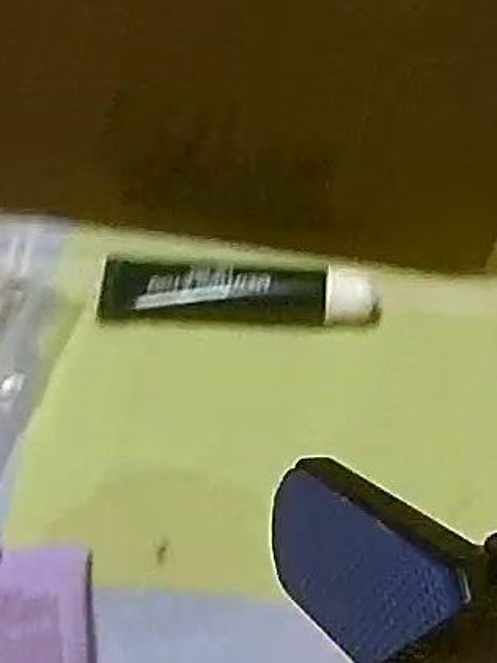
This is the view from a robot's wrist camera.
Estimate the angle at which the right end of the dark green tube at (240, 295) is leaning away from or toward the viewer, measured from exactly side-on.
4° toward the viewer.
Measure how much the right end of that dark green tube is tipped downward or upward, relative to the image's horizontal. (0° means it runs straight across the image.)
3° downward.
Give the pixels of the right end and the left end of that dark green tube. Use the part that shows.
(380, 302) and (99, 287)
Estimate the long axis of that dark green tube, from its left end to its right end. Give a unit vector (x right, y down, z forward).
[1.00, 0.06, -0.06]
